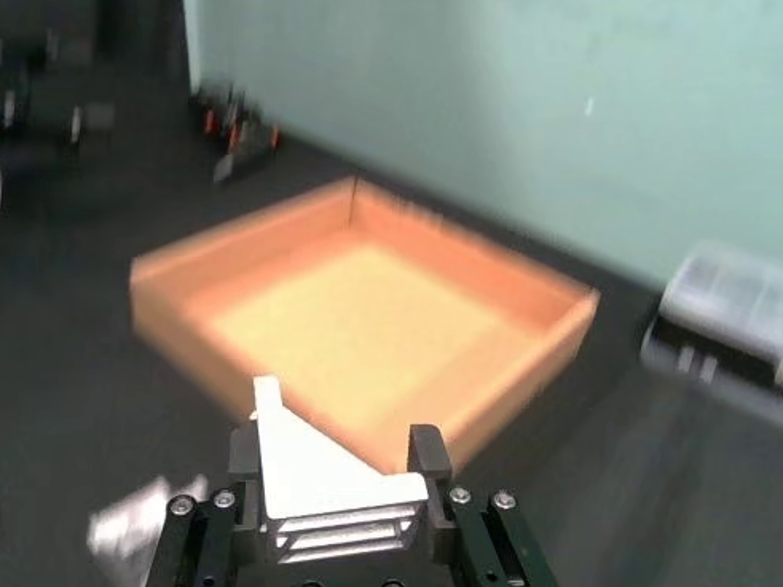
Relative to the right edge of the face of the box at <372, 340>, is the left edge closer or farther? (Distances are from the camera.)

Closer.

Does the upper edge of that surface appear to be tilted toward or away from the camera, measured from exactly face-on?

Away.

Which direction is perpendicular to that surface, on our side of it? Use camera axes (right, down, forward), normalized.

[0.16, -0.81, -0.56]

